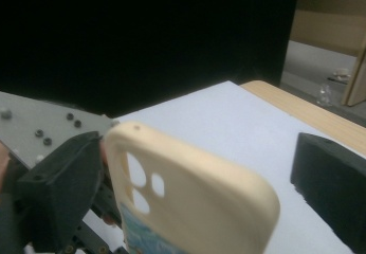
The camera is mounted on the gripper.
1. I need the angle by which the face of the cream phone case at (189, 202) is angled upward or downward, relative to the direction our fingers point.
Downward by 19 degrees
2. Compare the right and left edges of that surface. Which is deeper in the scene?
The left edge
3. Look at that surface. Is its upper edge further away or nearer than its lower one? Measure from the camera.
Nearer
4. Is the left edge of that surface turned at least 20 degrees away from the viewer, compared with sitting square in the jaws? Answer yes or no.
Yes
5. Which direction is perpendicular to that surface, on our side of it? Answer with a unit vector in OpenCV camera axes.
x=-0.52, y=0.49, z=-0.70
